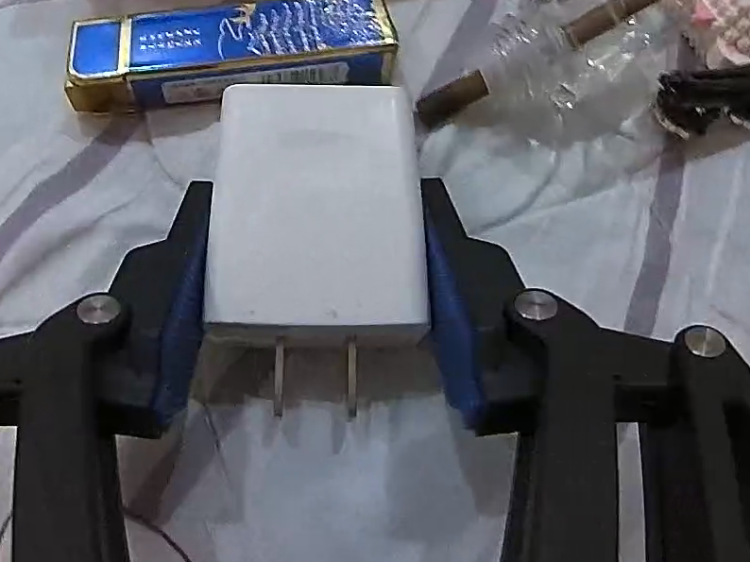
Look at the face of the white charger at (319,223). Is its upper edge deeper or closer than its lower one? deeper
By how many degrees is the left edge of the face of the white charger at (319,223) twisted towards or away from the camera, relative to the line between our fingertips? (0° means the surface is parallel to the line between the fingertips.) 1 deg away from the camera
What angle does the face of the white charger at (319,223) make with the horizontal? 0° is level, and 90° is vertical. 3 deg
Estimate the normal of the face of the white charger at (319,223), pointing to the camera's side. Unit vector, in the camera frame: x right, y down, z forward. [0.10, -0.28, -0.95]
